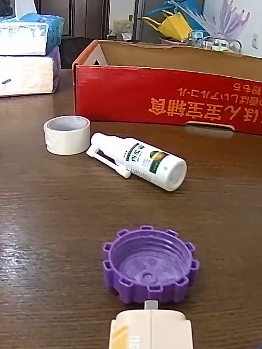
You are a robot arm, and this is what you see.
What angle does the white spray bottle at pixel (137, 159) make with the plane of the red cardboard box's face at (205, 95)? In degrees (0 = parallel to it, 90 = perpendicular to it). 43°.
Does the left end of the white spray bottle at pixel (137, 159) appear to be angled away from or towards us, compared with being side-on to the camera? Away.
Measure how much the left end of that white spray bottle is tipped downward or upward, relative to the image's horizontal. Up by 21°.
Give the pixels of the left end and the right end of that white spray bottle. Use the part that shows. (89, 142) and (184, 178)
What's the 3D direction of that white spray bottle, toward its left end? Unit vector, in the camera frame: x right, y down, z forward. [-0.72, -0.31, 0.62]
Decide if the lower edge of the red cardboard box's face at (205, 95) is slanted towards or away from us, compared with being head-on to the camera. Away.
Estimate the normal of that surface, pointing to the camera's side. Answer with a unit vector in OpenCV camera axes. [-0.01, 0.54, -0.84]
